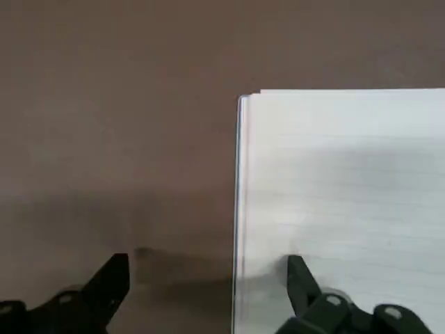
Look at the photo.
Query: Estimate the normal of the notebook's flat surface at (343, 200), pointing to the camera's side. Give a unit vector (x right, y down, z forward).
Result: (-0.12, 0.03, -0.99)
